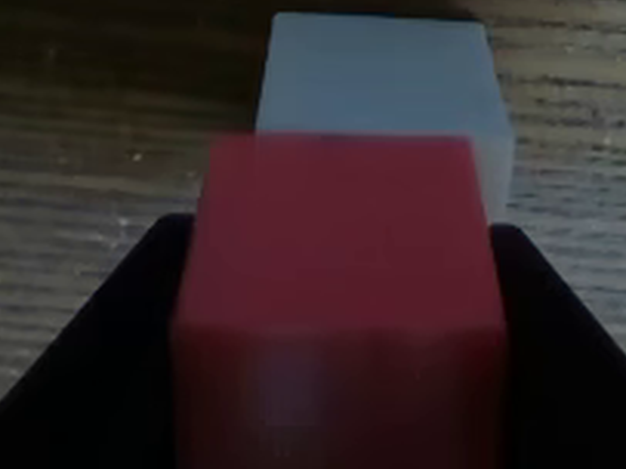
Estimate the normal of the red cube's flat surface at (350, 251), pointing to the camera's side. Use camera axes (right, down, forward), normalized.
[-0.02, -0.74, -0.67]
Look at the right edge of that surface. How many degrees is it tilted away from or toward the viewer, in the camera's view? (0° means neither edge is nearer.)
0 deg
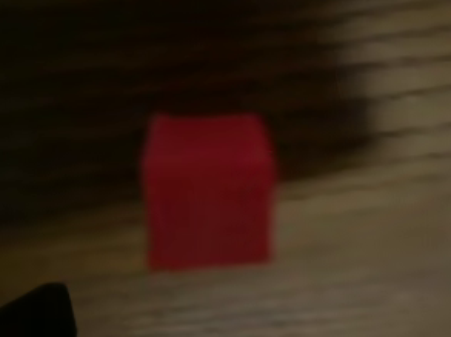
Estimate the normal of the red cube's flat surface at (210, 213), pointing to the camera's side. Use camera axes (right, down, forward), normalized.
[0.10, 0.41, -0.91]
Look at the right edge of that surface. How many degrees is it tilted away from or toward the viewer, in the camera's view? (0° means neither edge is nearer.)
Away by 5 deg
